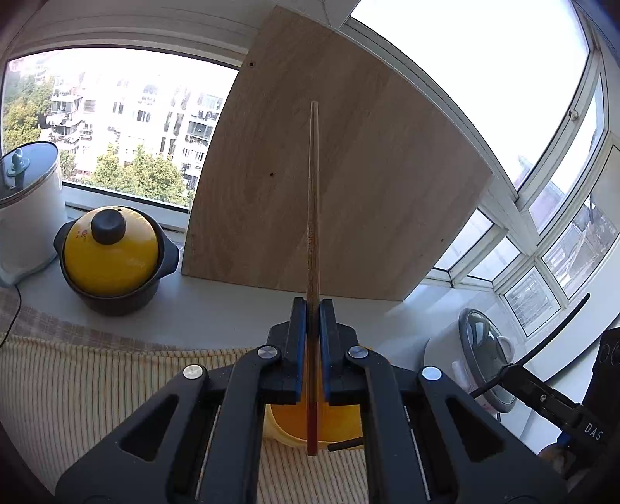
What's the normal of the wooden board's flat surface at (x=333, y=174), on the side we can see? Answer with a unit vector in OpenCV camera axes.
x=0.29, y=0.66, z=-0.70
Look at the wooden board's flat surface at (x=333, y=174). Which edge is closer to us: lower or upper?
upper
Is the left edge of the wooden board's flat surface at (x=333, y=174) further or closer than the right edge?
closer
